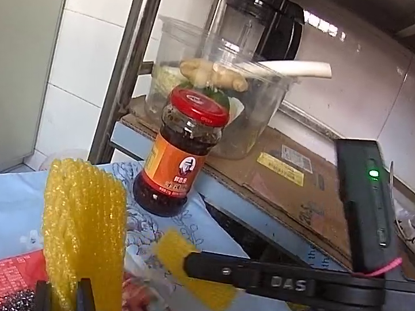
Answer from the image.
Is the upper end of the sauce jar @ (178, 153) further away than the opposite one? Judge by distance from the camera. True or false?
False
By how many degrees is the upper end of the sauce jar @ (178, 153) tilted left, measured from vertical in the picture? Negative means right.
-24
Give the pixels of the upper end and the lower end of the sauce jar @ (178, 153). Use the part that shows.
(203, 94) and (150, 212)
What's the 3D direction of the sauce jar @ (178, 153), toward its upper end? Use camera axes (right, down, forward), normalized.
(0.42, -0.82, -0.39)
